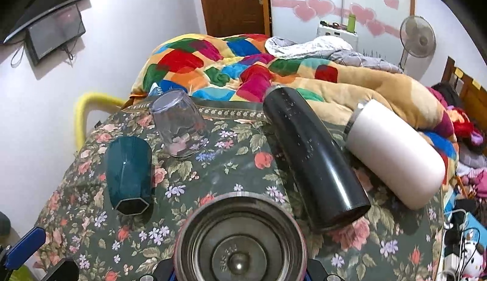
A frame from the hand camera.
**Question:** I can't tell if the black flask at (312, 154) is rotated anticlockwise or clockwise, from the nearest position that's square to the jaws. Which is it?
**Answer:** anticlockwise

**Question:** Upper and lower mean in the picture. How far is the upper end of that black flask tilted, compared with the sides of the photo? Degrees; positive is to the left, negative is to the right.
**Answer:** 26

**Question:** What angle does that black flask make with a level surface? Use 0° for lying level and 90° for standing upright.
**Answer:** 2°

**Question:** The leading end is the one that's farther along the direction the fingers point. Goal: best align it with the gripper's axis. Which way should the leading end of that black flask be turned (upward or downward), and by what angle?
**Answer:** turn it down by 46°

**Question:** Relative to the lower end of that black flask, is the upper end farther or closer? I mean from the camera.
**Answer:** farther

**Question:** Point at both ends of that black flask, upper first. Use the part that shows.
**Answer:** (274, 85) and (341, 227)

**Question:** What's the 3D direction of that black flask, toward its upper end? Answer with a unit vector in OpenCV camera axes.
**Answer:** [-0.16, -0.69, 0.70]

